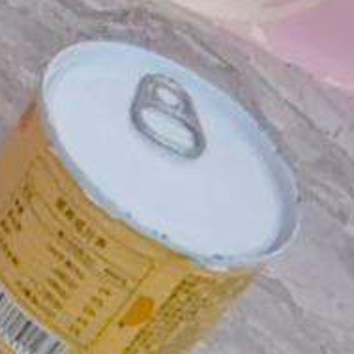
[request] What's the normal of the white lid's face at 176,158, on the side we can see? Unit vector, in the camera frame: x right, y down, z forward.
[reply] (0.53, -0.68, -0.50)
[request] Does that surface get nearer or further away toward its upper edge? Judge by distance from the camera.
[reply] Further away
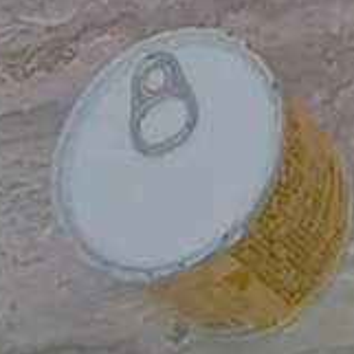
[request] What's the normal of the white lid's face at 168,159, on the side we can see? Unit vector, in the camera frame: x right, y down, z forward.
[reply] (-0.44, -0.37, -0.82)
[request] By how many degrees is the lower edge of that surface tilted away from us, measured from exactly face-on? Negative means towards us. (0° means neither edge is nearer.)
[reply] -25
